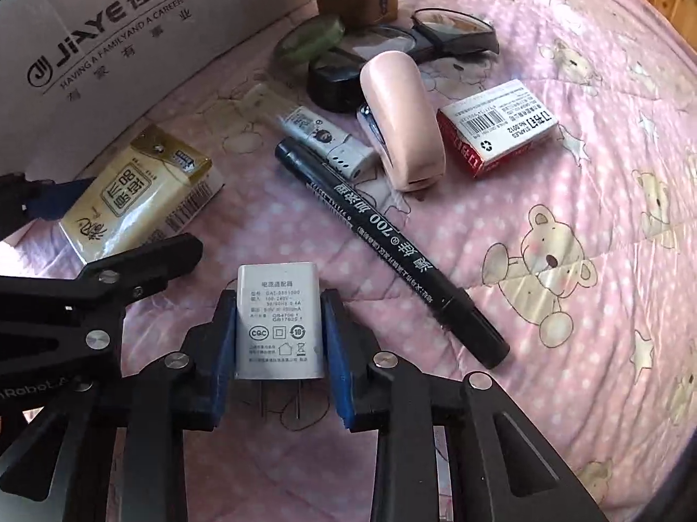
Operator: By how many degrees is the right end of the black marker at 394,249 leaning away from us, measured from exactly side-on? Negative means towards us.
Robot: -7
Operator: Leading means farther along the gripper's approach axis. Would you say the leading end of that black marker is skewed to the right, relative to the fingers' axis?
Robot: no
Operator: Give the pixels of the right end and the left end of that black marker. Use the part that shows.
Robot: 500,361 and 279,143
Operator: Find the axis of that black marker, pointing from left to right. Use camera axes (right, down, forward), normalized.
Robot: (0.69, 0.71, -0.17)
